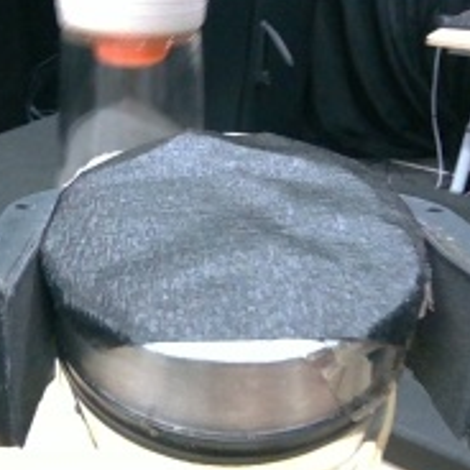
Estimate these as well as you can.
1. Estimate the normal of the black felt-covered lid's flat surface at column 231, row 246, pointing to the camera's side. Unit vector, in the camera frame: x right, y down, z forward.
x=-0.01, y=-0.74, z=-0.67
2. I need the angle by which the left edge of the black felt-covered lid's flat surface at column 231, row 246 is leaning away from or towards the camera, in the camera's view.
1° away
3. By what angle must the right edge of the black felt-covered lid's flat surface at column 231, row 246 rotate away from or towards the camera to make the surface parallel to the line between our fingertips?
turn it 5° away from the camera
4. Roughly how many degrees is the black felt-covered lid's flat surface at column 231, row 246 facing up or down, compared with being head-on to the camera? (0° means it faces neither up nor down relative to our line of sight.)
47° up
